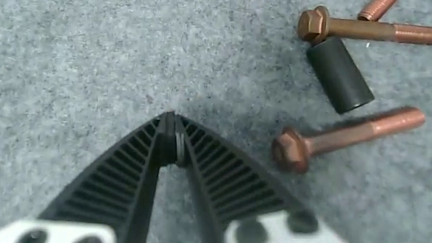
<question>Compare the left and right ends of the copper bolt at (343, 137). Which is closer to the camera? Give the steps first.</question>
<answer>Ends: right (423, 113); left (273, 157)
Axis, left to right (right, down, forward): x=0.93, y=-0.23, z=0.27
Result: the left end</answer>
